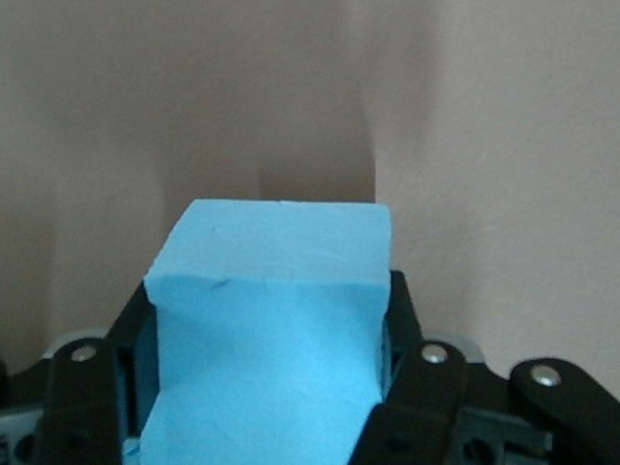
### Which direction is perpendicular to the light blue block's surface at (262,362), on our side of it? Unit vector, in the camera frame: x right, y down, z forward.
x=-0.05, y=0.34, z=-0.94

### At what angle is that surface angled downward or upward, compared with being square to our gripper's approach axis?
2 deg downward.

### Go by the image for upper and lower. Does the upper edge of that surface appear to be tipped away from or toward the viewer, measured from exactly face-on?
Toward the viewer.

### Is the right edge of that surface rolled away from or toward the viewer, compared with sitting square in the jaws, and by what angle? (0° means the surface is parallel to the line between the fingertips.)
3 deg toward the viewer.

